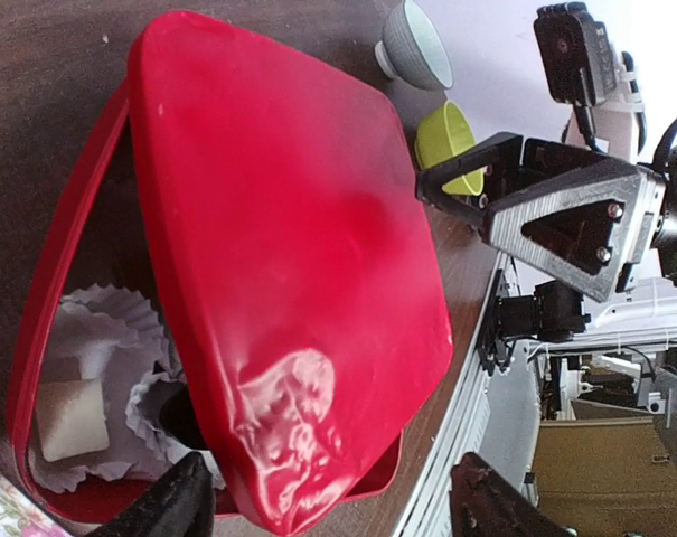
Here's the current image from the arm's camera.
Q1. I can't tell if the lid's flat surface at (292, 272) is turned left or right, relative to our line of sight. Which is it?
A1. Right.

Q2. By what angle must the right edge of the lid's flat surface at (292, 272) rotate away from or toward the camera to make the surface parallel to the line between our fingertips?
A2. Turn it 51° toward the camera.

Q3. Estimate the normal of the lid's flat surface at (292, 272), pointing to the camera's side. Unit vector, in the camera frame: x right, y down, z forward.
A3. x=0.79, y=-0.18, z=-0.59

